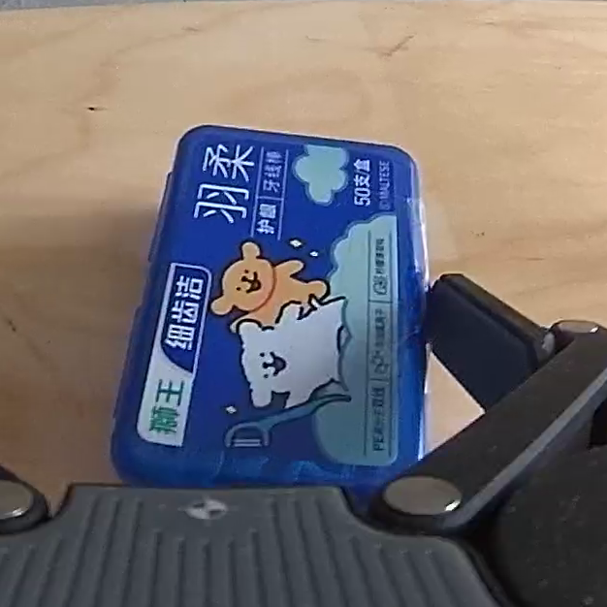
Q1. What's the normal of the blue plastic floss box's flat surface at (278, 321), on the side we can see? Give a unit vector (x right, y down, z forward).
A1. x=0.09, y=-0.49, z=-0.87

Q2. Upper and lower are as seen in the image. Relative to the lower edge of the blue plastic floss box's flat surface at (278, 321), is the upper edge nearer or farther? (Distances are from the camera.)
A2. Farther.

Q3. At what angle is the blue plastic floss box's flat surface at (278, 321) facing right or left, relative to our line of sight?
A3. 4 degrees right.

